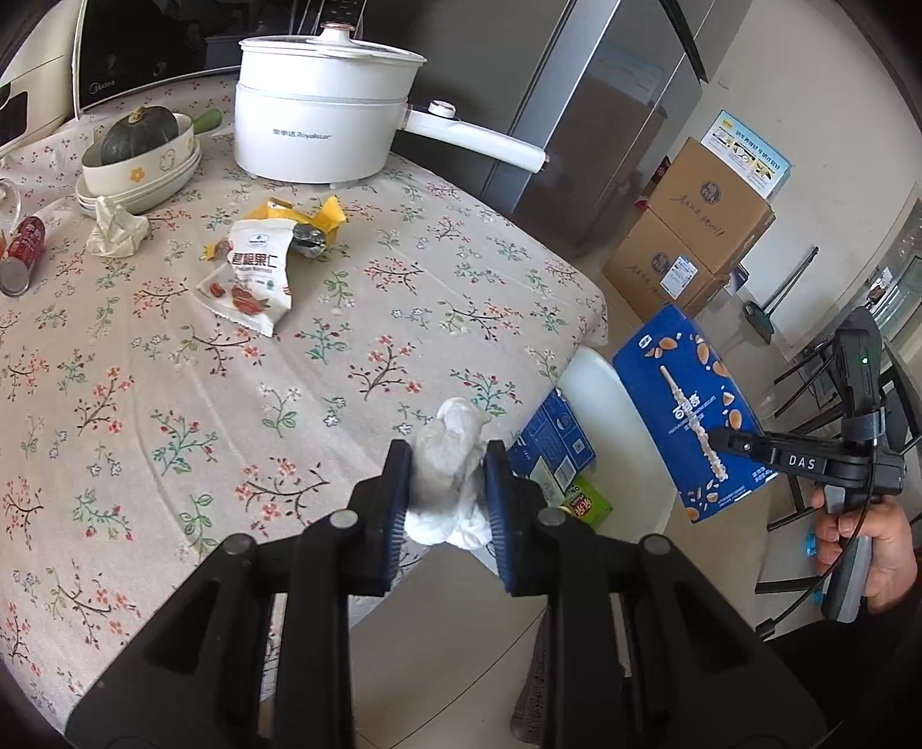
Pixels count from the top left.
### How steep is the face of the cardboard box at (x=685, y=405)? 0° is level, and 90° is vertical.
76°

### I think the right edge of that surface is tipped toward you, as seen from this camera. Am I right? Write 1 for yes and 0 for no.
1

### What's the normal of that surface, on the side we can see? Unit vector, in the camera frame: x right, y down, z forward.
(-0.81, -0.15, -0.57)

